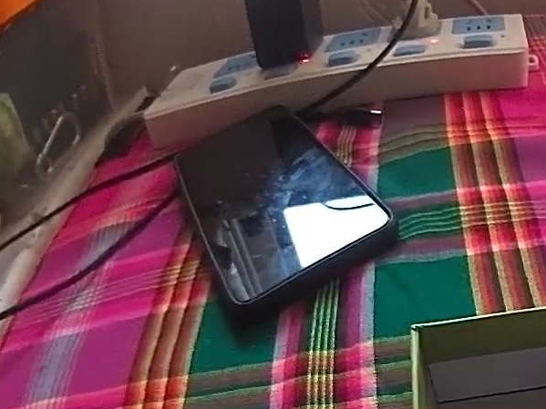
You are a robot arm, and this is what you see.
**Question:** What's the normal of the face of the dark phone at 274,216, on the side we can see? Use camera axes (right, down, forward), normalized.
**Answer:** (-0.31, -0.79, -0.53)

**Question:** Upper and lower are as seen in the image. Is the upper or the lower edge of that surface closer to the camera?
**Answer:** The lower edge

